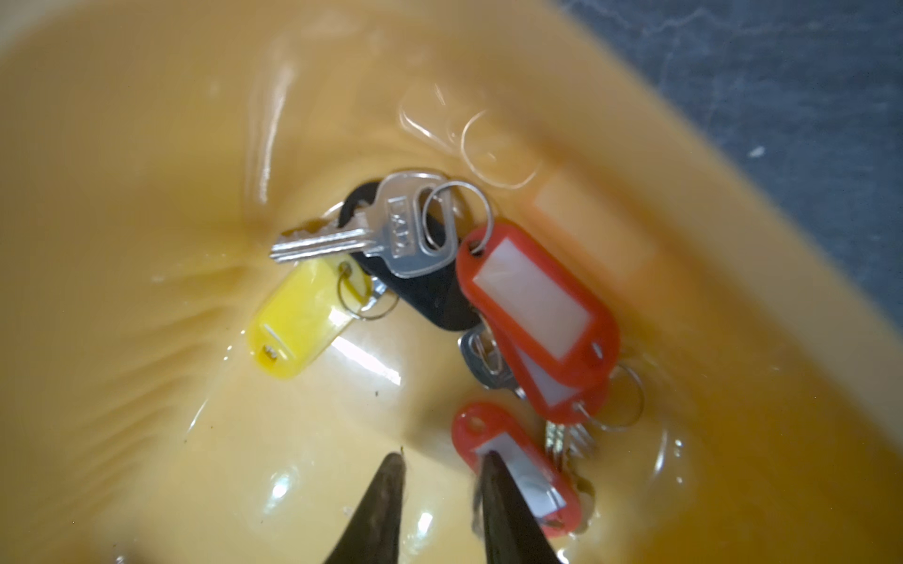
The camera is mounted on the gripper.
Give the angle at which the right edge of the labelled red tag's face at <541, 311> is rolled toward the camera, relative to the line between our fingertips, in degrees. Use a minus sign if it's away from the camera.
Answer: 1
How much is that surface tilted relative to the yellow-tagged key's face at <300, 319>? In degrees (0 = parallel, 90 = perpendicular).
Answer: 18 degrees
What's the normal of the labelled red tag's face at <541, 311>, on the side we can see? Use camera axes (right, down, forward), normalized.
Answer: (0.00, 0.05, -1.00)
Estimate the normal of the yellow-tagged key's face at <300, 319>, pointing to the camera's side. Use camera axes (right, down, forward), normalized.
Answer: (0.05, 0.35, -0.94)
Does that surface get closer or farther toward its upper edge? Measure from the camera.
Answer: closer
